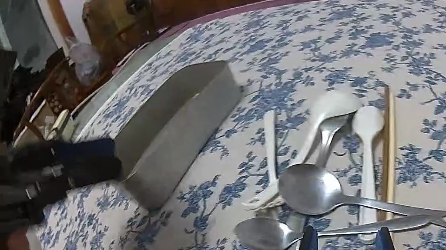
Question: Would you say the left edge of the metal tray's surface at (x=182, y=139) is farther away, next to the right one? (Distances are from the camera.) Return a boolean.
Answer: False

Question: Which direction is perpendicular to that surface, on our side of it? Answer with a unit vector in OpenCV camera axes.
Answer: x=0.70, y=0.06, z=-0.71

